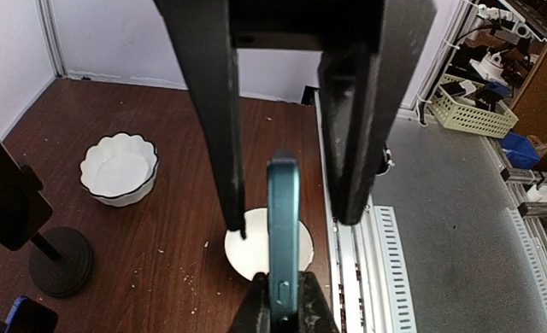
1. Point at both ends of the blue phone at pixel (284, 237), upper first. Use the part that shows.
(284, 150) and (284, 324)
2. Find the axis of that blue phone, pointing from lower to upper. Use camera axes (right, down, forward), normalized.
[0.00, -1.00, 0.04]
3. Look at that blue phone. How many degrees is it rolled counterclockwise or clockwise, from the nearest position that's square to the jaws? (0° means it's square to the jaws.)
0 degrees
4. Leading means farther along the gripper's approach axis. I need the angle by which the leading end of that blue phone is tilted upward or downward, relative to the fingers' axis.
57 degrees up
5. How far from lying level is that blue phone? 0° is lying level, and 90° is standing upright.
38 degrees
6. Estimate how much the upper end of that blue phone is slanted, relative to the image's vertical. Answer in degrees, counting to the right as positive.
0
